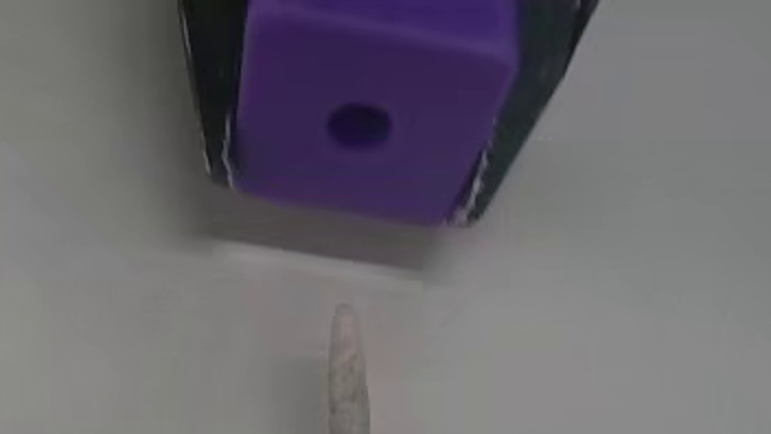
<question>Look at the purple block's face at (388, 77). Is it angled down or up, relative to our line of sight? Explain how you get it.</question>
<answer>Normal (right, down, forward): x=-0.02, y=0.66, z=-0.75
Result: Down.</answer>
